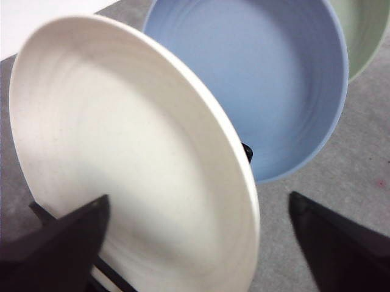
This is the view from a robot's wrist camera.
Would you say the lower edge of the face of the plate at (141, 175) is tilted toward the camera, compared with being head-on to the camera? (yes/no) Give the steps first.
Normal (right, down, forward): [-0.57, 0.25, -0.78]
Result: no
